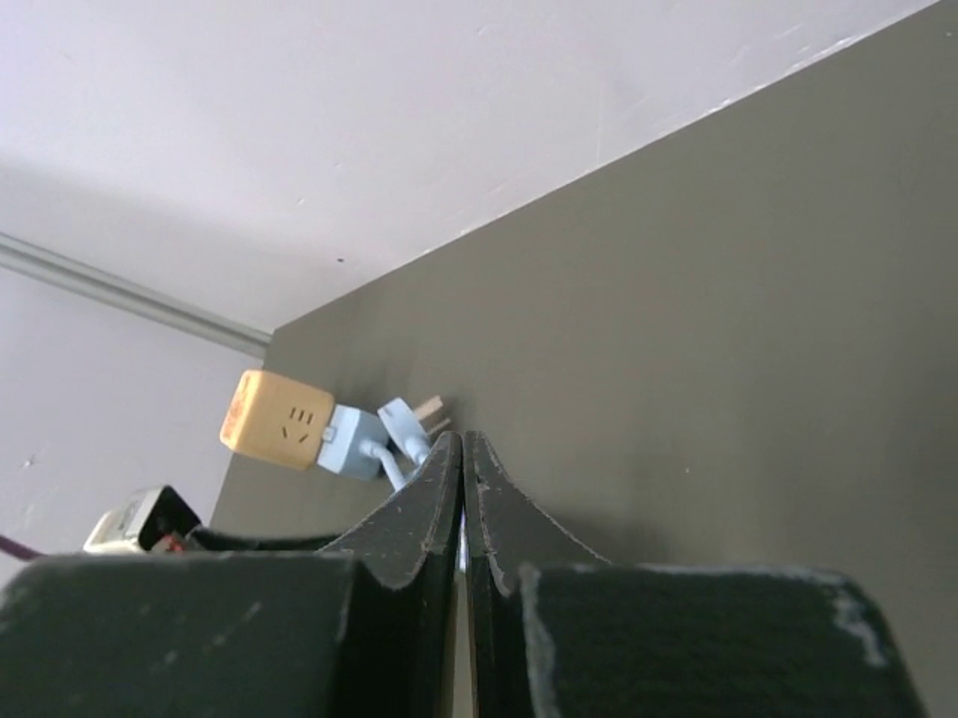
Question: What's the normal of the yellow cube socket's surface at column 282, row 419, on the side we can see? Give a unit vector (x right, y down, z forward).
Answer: [0.56, -0.17, -0.81]

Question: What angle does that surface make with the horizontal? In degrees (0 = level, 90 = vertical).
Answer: 87°

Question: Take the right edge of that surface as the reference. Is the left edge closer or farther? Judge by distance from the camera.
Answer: closer

